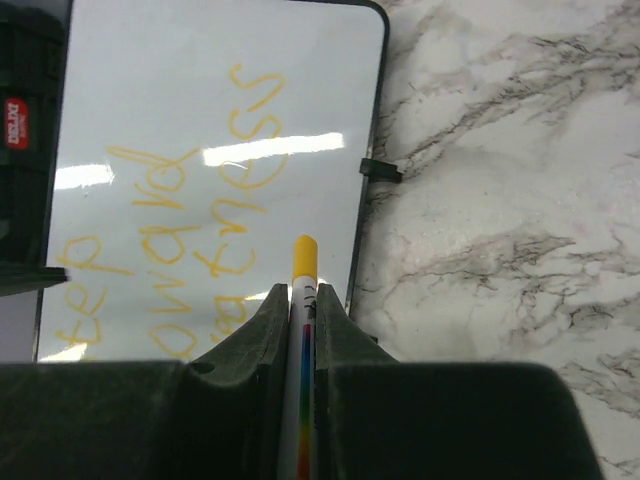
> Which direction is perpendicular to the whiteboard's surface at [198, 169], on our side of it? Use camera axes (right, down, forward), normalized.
x=-0.11, y=0.03, z=-0.99
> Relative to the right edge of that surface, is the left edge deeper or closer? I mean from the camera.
deeper
